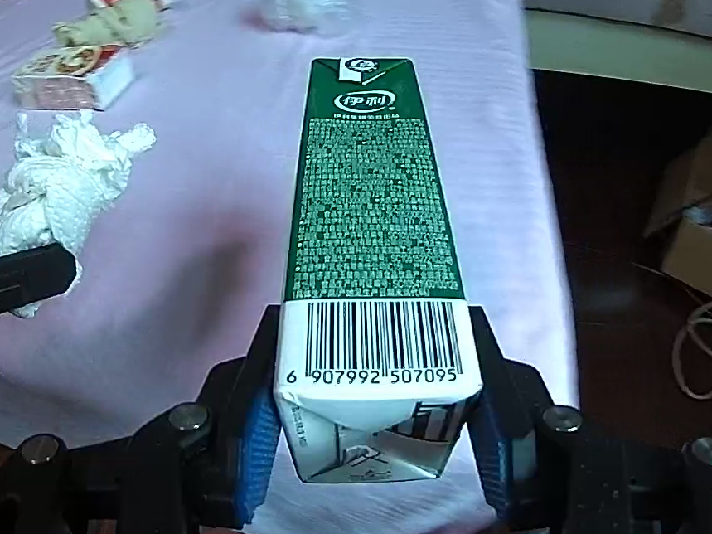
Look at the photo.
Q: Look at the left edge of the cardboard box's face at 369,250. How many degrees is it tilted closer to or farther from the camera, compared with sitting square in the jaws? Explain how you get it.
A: Normal (right, down, forward): [-0.04, -0.58, -0.81]
Line between the fingertips: [1.00, 0.00, -0.02]
Result: 1° farther from the camera.
